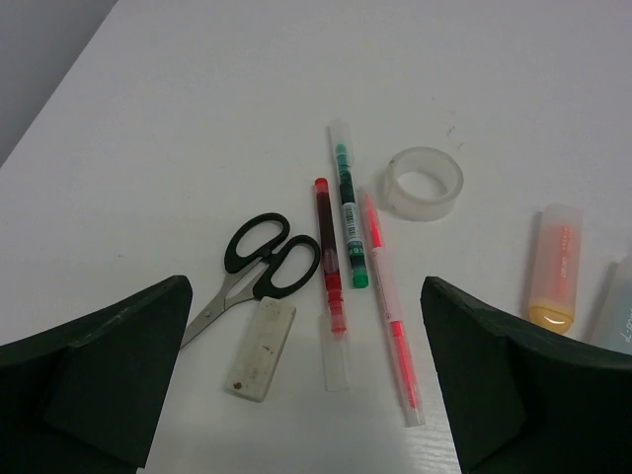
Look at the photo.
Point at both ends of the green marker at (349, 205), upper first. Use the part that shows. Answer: (337, 119) and (360, 288)
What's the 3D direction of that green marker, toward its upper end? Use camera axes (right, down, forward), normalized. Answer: [-0.06, -0.82, 0.57]
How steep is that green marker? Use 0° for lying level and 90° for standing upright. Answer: 2°
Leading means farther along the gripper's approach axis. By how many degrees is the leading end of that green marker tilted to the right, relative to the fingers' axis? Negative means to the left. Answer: -4
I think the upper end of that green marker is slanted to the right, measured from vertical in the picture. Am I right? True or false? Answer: False
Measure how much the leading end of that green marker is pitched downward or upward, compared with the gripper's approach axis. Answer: Up by 6°
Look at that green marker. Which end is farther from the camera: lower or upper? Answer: Upper
